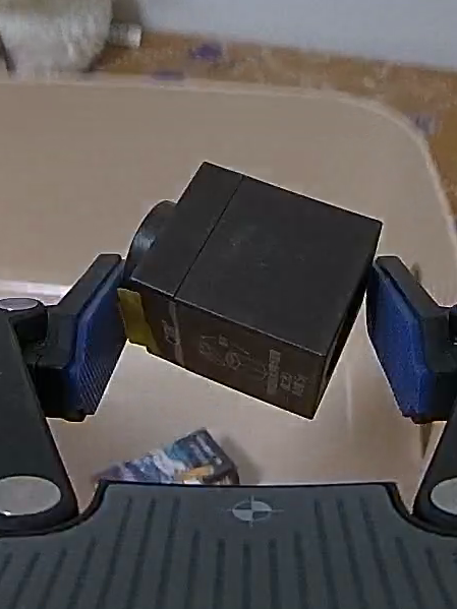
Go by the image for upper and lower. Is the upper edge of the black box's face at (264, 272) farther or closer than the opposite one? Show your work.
Normal (right, down, forward): x=0.03, y=-0.51, z=-0.86
Result: Farther
